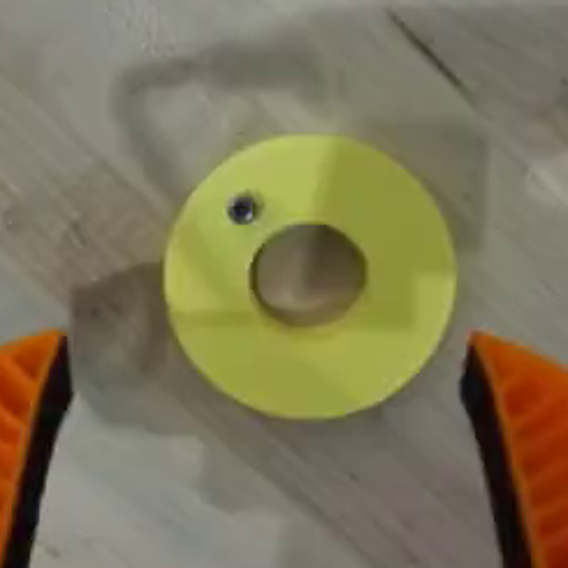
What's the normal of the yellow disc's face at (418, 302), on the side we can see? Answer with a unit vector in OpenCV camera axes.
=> (-0.03, 0.23, -0.97)
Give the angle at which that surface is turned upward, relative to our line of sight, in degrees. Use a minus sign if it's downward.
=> -15
